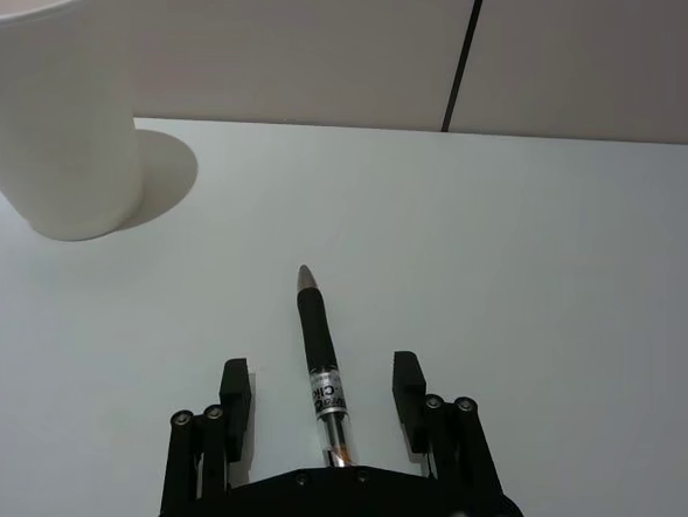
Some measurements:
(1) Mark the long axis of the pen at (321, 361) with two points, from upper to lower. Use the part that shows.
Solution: (302, 265) and (343, 466)
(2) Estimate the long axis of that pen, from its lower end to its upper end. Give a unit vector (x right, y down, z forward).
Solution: x=-0.22, y=-0.78, z=0.59
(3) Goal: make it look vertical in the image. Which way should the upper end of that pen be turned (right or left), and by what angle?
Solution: turn it right by 12 degrees
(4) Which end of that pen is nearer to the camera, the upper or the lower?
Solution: lower
